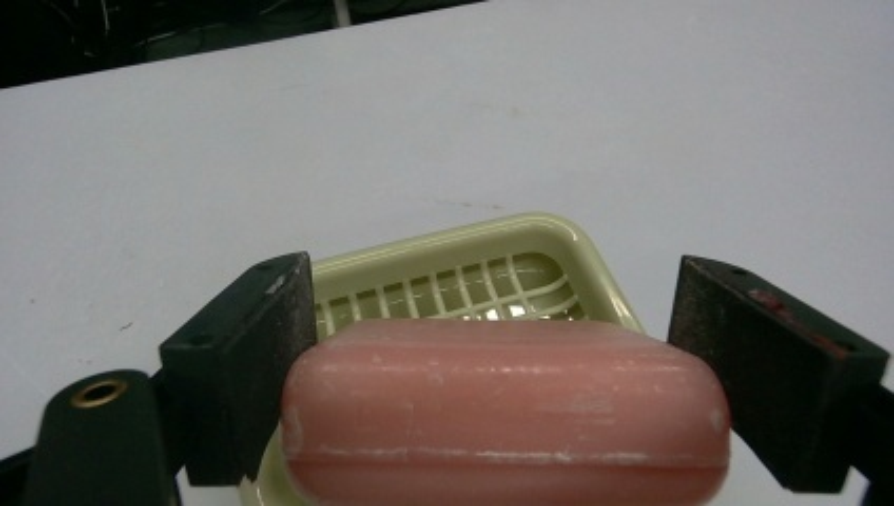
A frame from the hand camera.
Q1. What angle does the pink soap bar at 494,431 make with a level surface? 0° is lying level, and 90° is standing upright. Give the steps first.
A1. Ends: right 733,448; left 280,414
Axis, left to right (right, down, forward): (1.00, 0.06, -0.04)
Up: (-0.01, -0.58, -0.82)
Result: 1 degree

